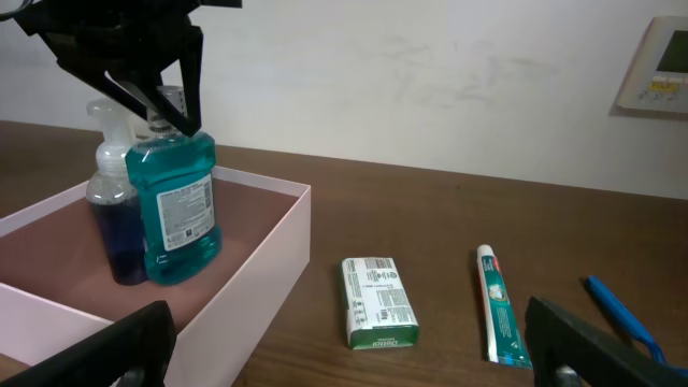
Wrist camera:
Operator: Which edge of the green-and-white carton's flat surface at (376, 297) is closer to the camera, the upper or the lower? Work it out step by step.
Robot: Normal (right, down, forward): [0.03, -0.87, -0.49]
Result: Lower
